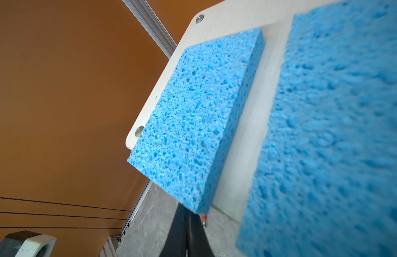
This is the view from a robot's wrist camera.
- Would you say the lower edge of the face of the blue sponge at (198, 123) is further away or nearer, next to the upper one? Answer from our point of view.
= nearer
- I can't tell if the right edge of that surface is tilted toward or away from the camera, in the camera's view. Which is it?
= toward the camera
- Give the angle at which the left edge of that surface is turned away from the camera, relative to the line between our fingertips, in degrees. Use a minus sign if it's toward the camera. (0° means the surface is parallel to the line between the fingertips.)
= 33
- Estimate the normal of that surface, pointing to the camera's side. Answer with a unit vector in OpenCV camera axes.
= (-0.47, -0.43, -0.77)
